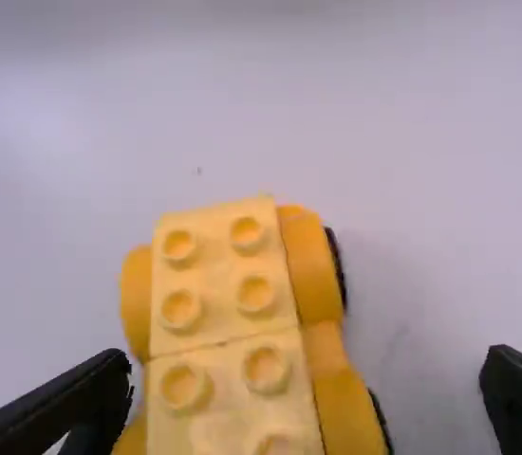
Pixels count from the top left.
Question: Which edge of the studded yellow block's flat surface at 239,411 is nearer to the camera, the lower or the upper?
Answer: lower

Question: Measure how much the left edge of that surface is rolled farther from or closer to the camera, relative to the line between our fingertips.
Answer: 2 degrees farther

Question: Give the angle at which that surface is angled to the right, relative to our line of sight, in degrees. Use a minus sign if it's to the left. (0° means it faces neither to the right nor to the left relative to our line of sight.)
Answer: -11

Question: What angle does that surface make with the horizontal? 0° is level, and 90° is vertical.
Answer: 3 degrees

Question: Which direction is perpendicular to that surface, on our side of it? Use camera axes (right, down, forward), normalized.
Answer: [-0.14, -0.59, -0.79]

